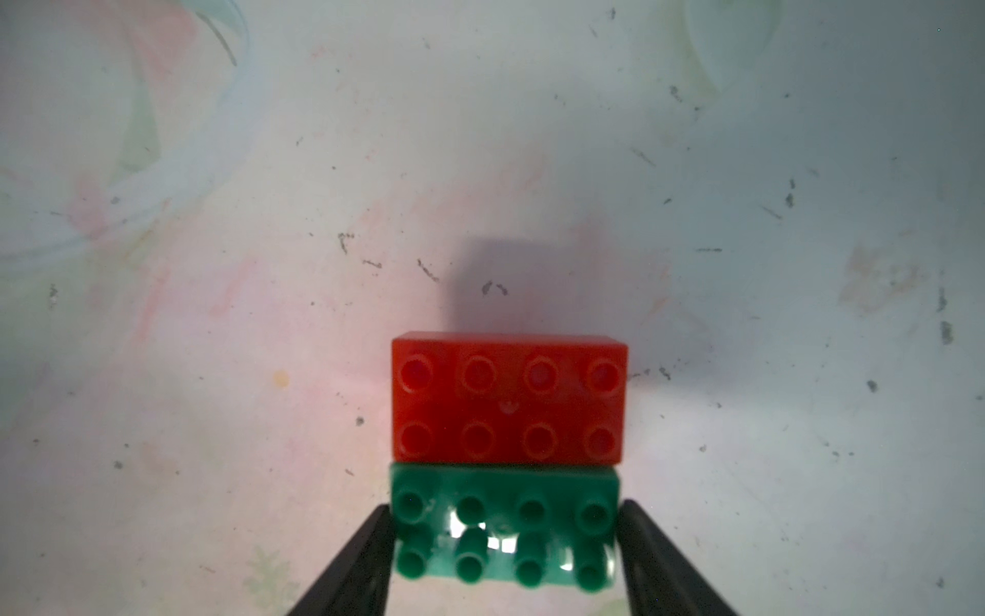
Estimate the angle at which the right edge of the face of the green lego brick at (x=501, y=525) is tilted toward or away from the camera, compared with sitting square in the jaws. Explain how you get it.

Normal (right, down, forward): x=-0.04, y=0.11, z=-0.99
Line between the fingertips: x=1.00, y=0.01, z=-0.02
Result: 1° toward the camera

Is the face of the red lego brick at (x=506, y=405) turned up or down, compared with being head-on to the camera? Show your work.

Normal (right, down, forward): x=-0.03, y=0.09, z=-1.00
Result: down

